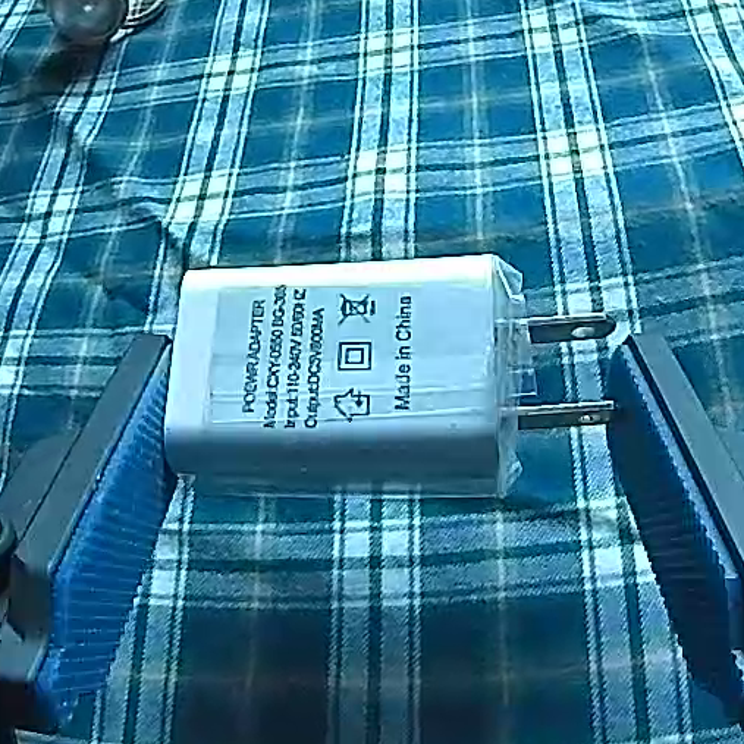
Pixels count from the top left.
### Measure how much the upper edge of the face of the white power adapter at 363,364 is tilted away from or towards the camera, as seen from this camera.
away from the camera by 22°

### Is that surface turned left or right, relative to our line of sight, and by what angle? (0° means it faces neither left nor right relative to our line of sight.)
left by 8°

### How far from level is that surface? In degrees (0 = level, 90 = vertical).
8°

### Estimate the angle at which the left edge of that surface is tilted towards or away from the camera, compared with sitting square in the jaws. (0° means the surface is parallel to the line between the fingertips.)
away from the camera by 6°

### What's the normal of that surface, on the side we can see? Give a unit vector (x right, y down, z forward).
(-0.13, -0.36, -0.92)

